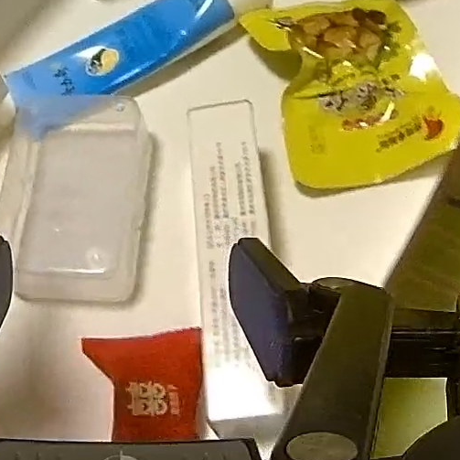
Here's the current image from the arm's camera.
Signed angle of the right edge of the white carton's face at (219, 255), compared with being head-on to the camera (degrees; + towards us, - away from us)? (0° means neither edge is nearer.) 9
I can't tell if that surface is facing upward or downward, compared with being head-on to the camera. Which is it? up
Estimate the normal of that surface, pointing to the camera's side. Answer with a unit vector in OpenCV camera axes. (-0.14, -0.41, -0.90)
